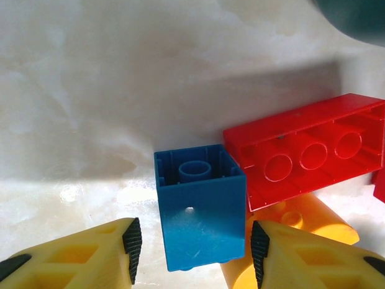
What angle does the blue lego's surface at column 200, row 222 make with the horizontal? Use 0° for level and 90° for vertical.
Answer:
1°.
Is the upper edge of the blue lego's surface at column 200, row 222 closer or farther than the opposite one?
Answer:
Closer.
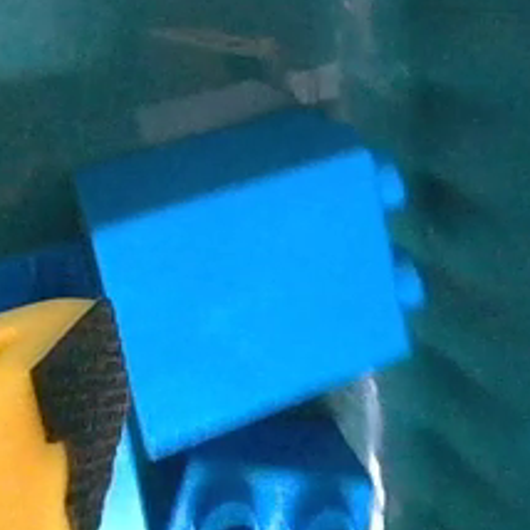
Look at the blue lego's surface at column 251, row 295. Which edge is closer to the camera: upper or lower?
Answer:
Upper.
